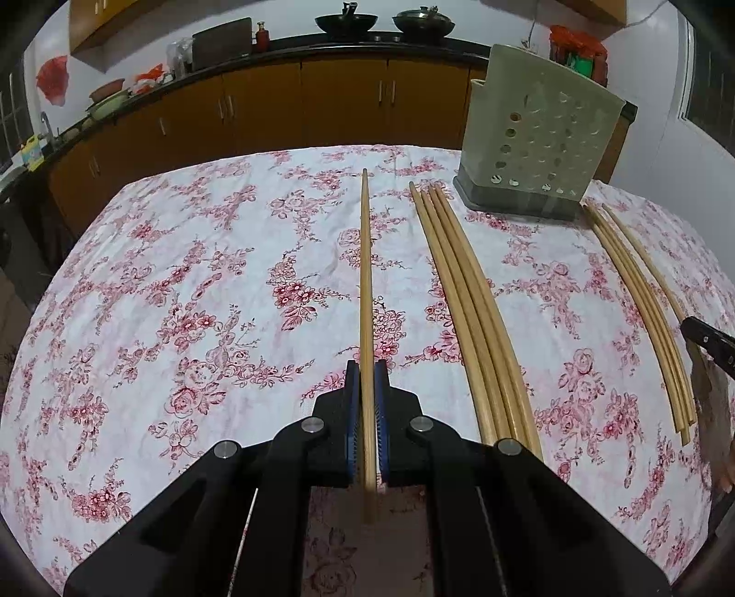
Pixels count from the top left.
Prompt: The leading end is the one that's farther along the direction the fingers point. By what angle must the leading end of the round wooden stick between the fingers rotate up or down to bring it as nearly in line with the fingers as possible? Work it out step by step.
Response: Ends: upper 365,169; lower 369,522
Axis, lower to upper (right, down, forward): x=-0.01, y=-0.74, z=0.67
Fingers: x=-0.01, y=-0.27, z=0.96
Result: turn it down by 32°

